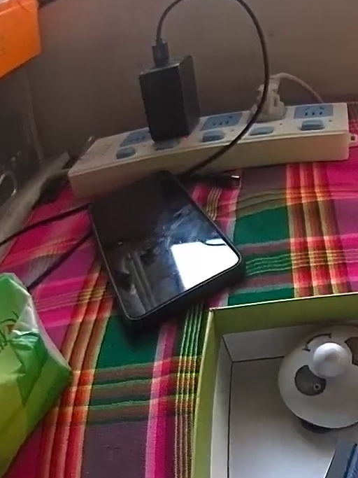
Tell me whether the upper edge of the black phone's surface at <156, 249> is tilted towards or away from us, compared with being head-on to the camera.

Away from us

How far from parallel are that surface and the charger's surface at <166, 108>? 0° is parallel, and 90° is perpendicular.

90 deg

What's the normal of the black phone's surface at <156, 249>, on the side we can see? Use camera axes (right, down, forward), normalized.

[-0.29, -0.79, -0.55]

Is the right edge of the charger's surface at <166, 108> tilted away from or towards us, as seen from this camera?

Towards us

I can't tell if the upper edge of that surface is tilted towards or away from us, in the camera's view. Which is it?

Towards us

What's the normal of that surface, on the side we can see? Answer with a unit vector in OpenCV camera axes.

[-0.17, 0.61, -0.77]

